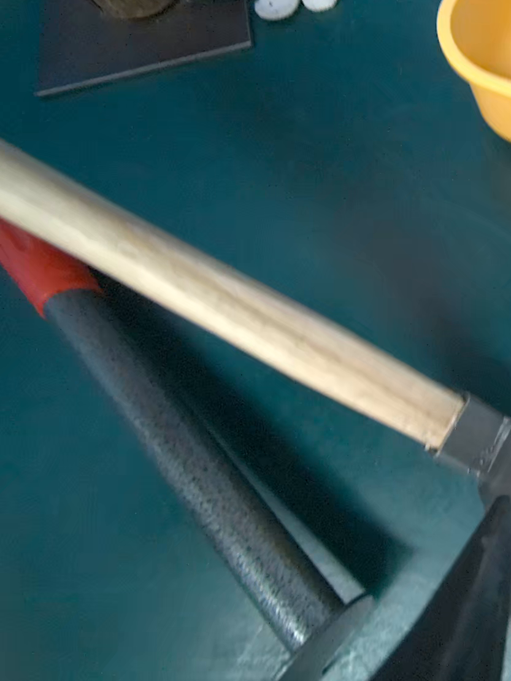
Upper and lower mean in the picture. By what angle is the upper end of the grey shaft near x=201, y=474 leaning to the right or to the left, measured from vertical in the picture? Left by 37 degrees
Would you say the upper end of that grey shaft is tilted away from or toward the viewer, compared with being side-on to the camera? Away
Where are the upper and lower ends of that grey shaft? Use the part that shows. x=64, y=291 and x=320, y=632
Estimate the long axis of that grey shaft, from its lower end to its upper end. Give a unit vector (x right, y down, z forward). x=-0.47, y=-0.63, z=0.62
